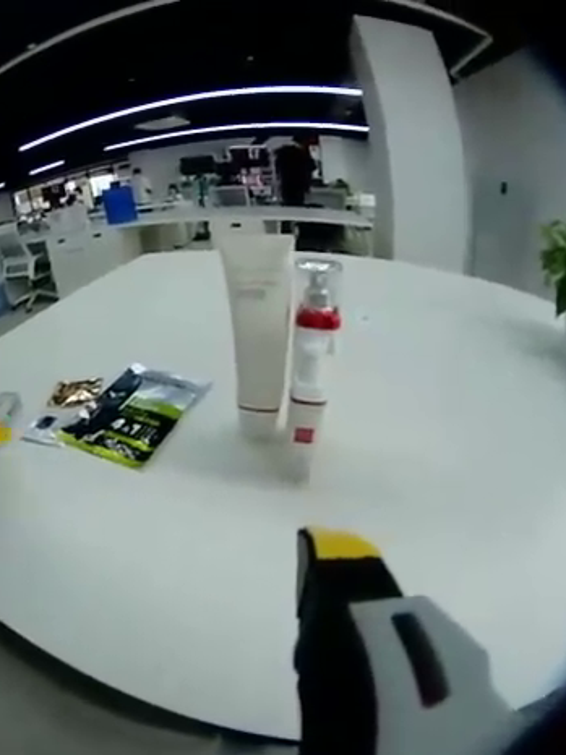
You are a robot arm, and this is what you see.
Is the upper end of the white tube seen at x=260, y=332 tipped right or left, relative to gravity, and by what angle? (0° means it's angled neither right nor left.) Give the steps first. Ends: upper x=252, y=226; lower x=258, y=438
Axis, lower to upper (right, down, forward): x=0.04, y=-0.89, z=-0.46
Up: x=0.07, y=-0.85, z=-0.52
Result: 1 degree left
